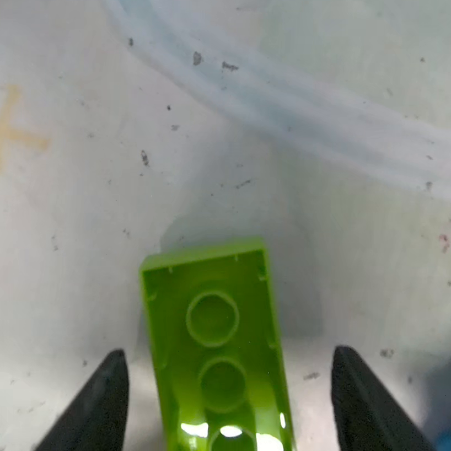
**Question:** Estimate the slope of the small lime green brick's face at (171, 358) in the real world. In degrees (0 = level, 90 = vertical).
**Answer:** 2 degrees.

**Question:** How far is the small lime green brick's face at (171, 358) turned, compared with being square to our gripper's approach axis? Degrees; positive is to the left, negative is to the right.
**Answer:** -1

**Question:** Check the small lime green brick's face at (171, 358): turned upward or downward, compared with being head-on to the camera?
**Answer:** Downward.

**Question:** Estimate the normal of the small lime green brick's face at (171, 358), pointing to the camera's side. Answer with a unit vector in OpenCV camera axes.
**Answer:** [0.01, 0.20, -0.98]

